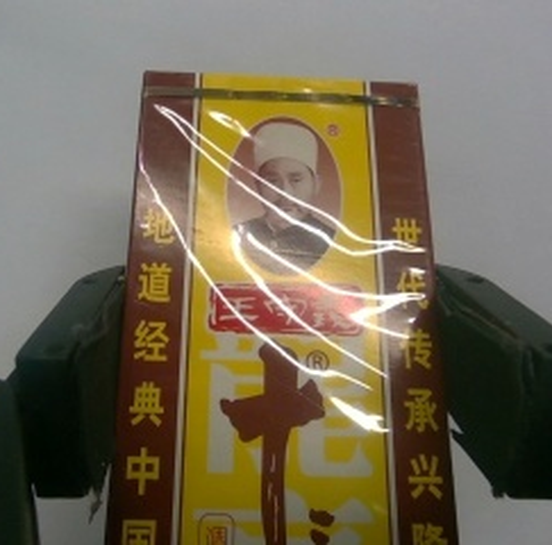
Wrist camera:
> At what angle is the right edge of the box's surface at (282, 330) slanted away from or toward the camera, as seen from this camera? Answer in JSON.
{"direction": "away", "degrees": 7}
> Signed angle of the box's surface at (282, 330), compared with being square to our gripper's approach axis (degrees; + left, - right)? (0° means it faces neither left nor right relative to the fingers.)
-1
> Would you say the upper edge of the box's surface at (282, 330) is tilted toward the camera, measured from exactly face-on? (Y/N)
N
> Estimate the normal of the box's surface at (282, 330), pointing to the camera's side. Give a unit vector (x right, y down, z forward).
[0.11, -0.26, -0.96]
